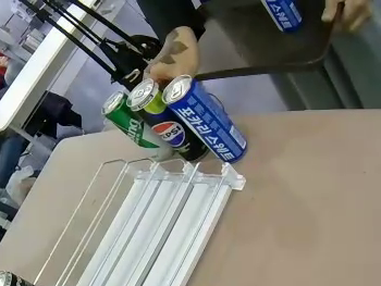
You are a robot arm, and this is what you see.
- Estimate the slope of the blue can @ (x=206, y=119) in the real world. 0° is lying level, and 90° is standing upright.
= 85°
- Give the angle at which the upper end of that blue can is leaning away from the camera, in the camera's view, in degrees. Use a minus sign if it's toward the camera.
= -28
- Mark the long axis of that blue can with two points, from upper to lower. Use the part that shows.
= (x=171, y=82) and (x=240, y=158)
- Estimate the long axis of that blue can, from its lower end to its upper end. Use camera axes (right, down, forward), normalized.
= x=-0.61, y=-0.64, z=-0.47
